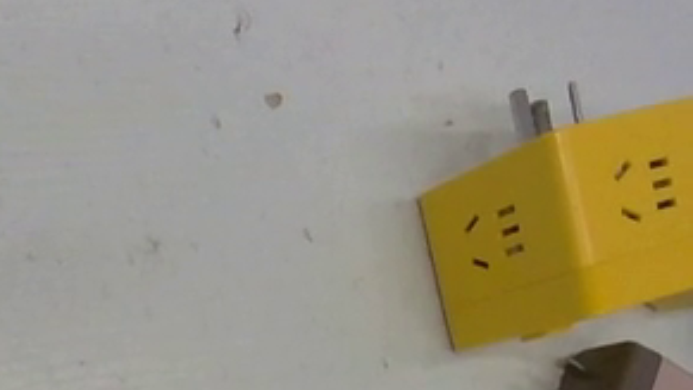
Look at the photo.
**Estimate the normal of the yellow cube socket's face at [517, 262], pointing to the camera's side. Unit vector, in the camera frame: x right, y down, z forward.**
(-0.75, 0.14, -0.64)

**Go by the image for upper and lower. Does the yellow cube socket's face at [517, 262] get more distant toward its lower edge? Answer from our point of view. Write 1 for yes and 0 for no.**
1

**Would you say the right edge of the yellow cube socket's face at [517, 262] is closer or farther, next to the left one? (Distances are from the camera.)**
closer

